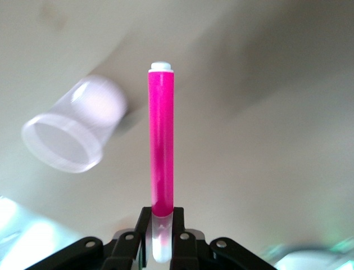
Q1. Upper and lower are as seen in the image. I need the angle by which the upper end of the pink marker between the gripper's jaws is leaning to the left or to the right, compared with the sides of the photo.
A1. 0°.

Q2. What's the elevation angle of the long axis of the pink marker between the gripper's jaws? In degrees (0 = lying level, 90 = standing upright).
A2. 26°.

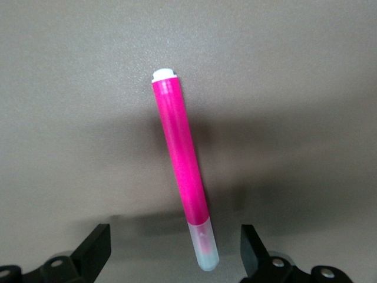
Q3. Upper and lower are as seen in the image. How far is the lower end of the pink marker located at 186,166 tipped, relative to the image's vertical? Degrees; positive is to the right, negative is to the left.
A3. 13

